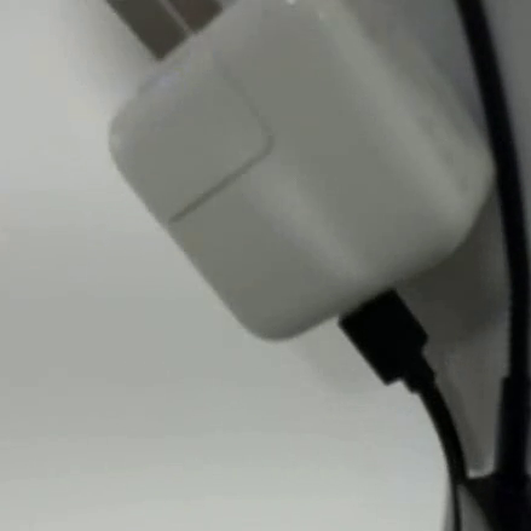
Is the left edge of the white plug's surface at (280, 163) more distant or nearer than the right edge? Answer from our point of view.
More distant
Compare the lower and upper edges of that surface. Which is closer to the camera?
Upper
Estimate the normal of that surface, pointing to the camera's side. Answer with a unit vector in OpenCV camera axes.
x=-0.37, y=0.42, z=-0.83
